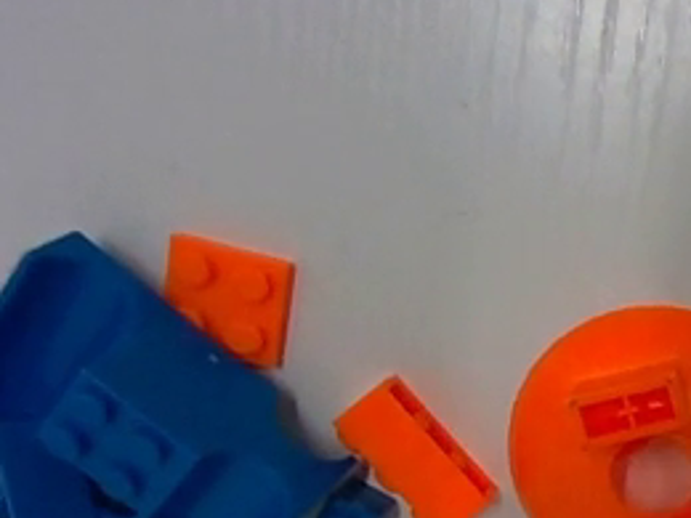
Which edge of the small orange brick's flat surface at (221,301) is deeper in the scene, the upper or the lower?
Lower
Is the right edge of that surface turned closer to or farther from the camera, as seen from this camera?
Closer
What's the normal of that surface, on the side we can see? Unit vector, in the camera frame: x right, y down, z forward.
[-0.28, 0.10, -0.95]
